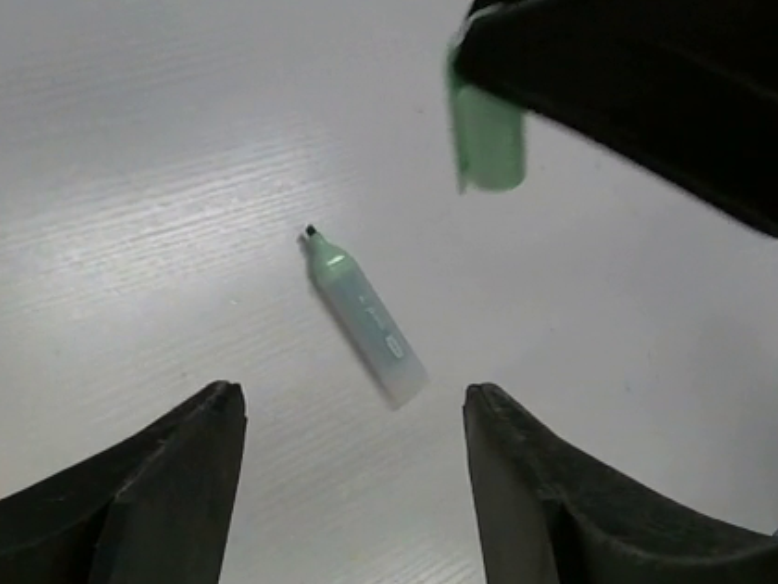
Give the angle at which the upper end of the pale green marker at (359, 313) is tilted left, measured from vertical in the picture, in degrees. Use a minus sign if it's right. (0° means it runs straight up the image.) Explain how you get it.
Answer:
Ends: upper (302, 229); lower (415, 396)
Result: 34
